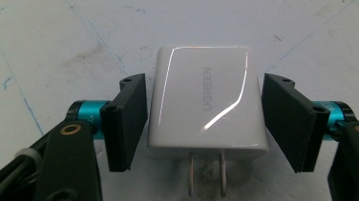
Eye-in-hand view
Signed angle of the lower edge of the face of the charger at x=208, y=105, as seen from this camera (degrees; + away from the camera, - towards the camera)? -23
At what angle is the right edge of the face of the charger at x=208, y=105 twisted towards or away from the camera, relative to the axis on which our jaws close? Towards by 3 deg
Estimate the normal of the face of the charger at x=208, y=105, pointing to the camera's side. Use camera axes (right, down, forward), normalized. (-0.08, -0.41, -0.91)
